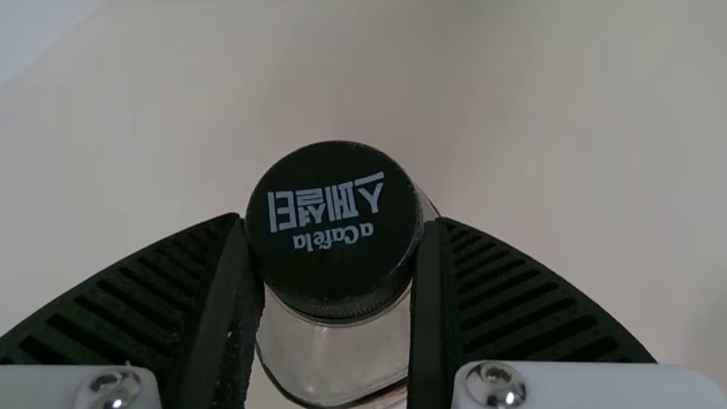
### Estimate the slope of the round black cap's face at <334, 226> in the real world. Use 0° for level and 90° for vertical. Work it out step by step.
Normal (right, down, forward): x=-0.06, y=-0.46, z=-0.89
Up: x=-0.11, y=-0.40, z=-0.91
Result: 4 degrees

